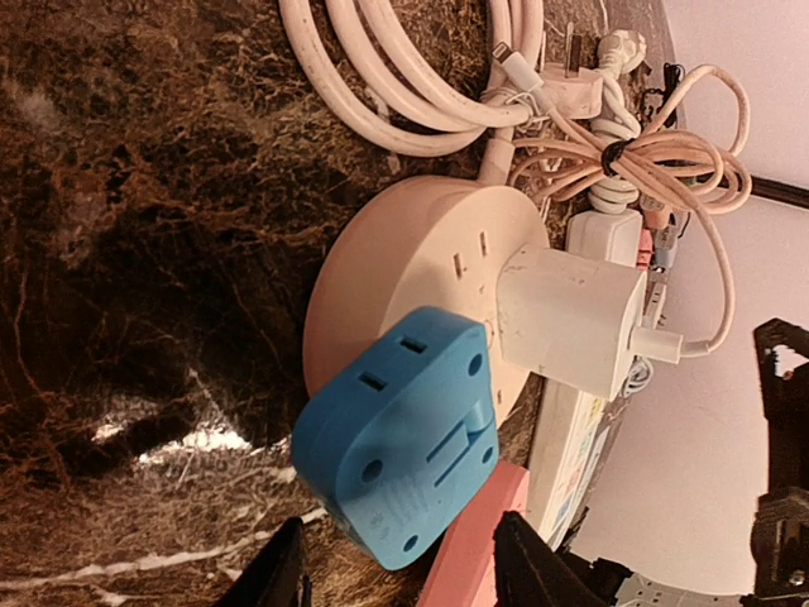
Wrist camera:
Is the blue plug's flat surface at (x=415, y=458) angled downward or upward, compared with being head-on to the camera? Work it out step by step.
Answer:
Normal (right, down, forward): x=0.72, y=0.26, z=-0.64
Result: down
